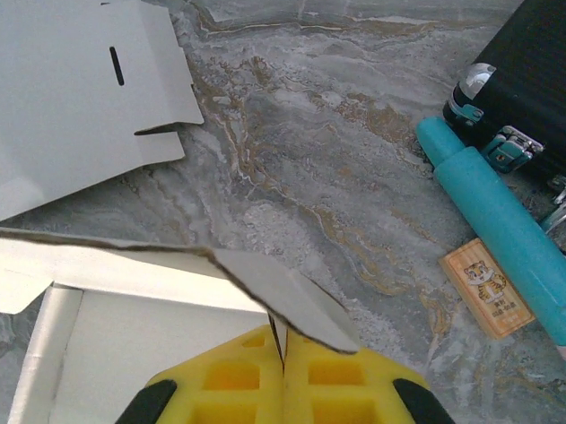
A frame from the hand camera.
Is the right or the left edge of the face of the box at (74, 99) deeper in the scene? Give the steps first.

Normal (right, down, forward): (-0.12, -0.21, -0.97)
Result: the left edge

